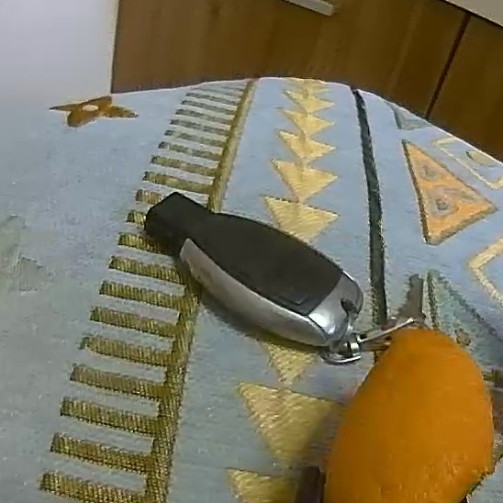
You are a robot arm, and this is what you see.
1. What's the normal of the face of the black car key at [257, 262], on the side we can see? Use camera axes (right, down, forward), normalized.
[0.13, -0.73, -0.67]
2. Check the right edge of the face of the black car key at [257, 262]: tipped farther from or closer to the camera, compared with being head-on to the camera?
Farther.
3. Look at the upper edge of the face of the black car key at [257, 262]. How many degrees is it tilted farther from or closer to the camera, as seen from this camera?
47 degrees farther.
